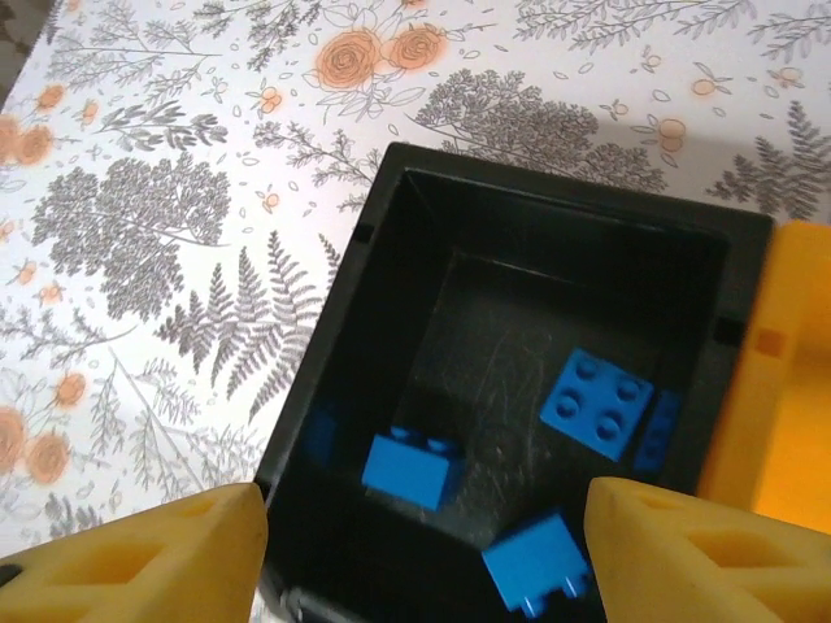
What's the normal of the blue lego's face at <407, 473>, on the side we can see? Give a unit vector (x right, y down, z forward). (-0.31, -0.19, -0.93)
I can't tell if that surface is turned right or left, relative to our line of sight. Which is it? Left
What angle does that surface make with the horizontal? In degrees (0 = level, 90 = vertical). 4 degrees
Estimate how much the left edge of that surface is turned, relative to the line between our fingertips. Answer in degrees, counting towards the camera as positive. -18
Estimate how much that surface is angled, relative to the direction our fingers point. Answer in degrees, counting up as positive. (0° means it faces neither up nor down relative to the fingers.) 37
